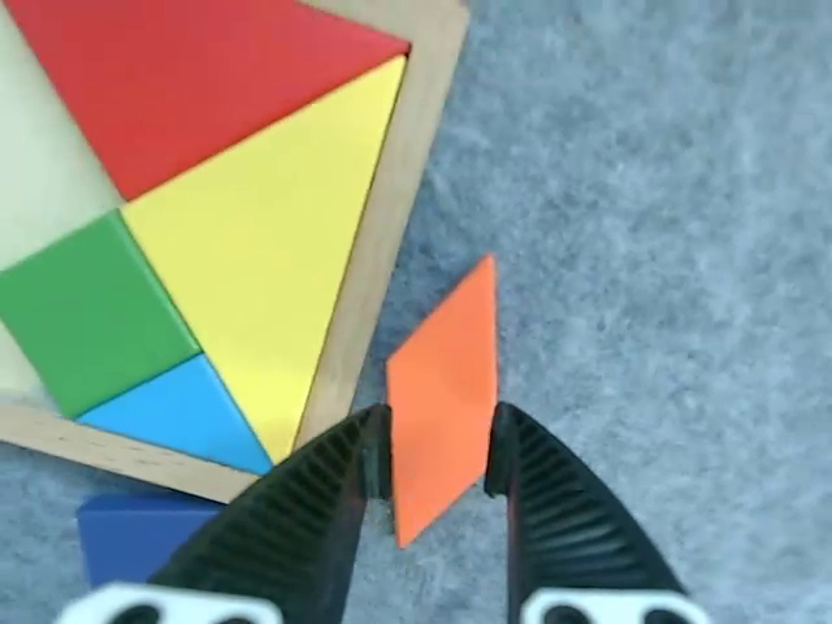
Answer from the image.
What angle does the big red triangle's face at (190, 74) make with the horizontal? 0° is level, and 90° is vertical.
3 deg
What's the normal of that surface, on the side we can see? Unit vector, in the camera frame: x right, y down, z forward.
(-0.02, 0.18, -0.98)
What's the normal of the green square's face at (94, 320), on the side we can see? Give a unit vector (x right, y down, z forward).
(-0.03, 0.18, -0.98)
